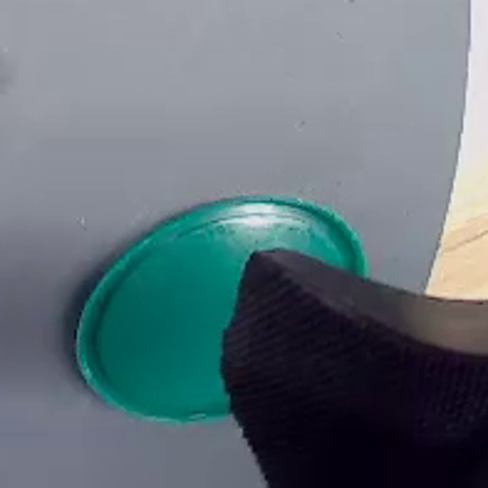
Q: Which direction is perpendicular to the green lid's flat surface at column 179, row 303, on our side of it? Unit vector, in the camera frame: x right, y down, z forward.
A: (0.22, 0.33, -0.92)
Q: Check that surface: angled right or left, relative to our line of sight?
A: right
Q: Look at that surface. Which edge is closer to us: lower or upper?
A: the upper edge
